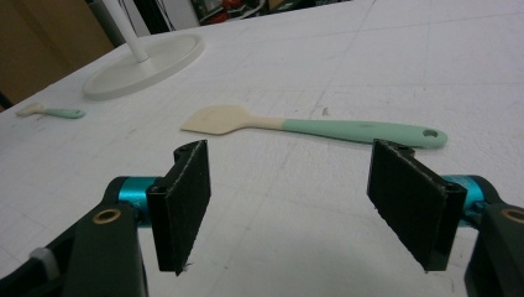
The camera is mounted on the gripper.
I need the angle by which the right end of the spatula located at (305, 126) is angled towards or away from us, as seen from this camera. Towards us by 33 deg.
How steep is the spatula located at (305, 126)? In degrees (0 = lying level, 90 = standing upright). 2 deg.
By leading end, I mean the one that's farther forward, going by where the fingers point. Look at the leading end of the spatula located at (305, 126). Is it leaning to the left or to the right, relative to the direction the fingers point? To the left.
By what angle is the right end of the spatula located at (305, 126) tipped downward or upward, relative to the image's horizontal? Downward by 5 deg.
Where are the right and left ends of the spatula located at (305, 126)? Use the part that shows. (446, 139) and (182, 114)
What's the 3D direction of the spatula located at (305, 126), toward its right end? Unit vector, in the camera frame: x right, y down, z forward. [0.81, 0.13, -0.57]
